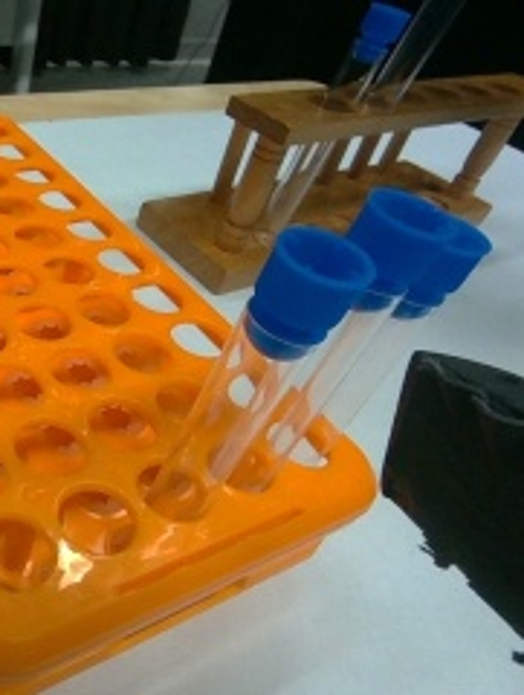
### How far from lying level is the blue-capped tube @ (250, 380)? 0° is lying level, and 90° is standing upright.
84 deg

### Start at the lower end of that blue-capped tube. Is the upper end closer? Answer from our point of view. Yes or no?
yes

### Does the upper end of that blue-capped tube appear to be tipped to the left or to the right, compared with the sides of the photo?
right

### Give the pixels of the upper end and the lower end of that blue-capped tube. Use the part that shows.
(337, 234) and (167, 517)

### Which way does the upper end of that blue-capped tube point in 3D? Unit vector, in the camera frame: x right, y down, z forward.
[0.37, -0.67, -0.64]

